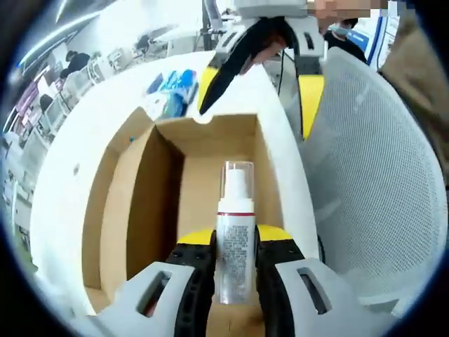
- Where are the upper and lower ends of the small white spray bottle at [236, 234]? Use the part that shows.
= [237, 162] and [233, 304]
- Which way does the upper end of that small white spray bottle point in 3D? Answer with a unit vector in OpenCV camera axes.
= x=0.05, y=-0.91, z=0.42
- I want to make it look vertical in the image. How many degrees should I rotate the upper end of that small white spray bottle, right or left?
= turn it 2° left
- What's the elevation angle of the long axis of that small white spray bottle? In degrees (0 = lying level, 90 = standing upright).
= 4°
